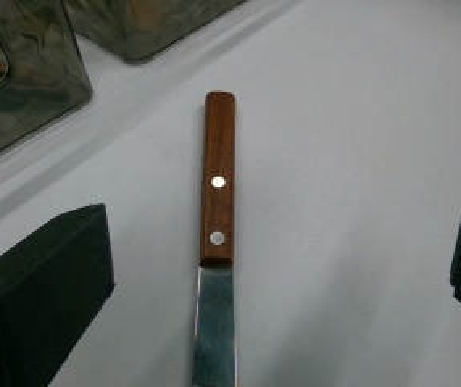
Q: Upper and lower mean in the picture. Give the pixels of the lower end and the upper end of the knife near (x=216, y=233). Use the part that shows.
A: (x=212, y=386) and (x=220, y=92)
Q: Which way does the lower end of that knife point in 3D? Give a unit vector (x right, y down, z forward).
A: x=-0.01, y=0.87, z=-0.50
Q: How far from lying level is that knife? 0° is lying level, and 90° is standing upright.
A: 5°.
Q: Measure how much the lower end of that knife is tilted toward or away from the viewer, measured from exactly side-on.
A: Toward the viewer by 28°.
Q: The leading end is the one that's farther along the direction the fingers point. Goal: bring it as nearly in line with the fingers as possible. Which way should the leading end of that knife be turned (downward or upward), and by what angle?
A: Turn it downward by 43°.
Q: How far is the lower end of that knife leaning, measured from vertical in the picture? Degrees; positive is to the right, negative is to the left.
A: -2
